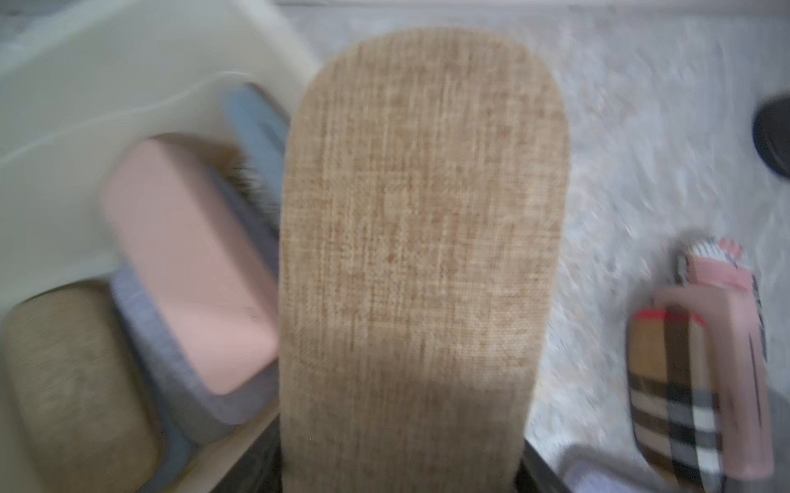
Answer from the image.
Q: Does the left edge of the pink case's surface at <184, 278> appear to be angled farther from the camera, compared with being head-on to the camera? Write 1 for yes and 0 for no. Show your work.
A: Normal (right, down, forward): (-0.18, 0.02, -0.98)
Result: 1
